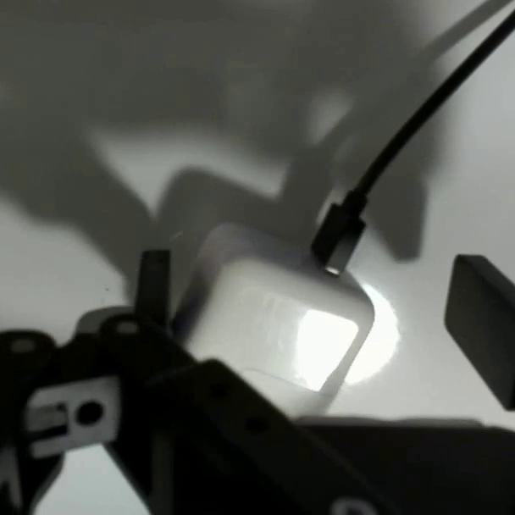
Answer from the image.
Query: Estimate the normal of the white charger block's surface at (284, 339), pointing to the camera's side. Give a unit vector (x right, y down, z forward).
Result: x=0.16, y=0.33, z=-0.93
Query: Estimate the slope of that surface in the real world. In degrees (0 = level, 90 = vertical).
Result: 2 degrees
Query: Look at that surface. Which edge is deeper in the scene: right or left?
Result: the right edge
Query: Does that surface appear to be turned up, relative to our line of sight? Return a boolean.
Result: false
